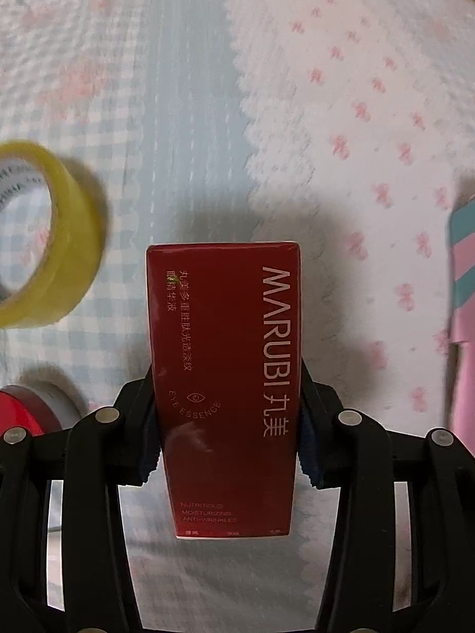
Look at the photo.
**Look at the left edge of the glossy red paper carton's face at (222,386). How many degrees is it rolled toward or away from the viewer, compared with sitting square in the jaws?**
1 degree away

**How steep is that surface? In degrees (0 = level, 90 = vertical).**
9 degrees

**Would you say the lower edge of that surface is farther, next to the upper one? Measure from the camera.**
Yes

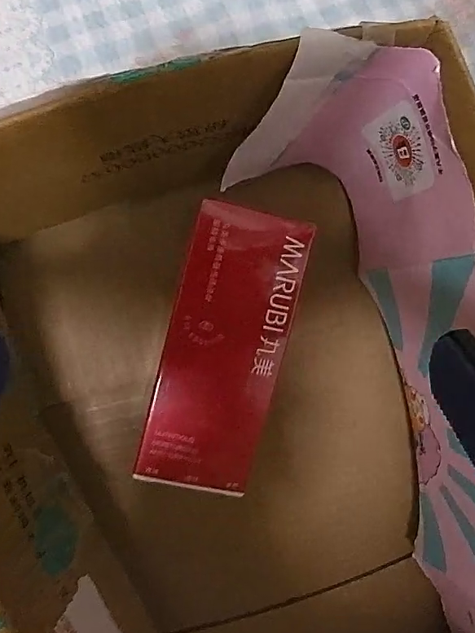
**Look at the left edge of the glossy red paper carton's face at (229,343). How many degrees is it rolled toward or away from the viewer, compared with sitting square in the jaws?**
7 degrees toward

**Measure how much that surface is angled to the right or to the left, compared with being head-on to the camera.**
9 degrees right

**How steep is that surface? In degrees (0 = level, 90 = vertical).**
6 degrees

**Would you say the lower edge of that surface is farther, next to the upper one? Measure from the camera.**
Yes

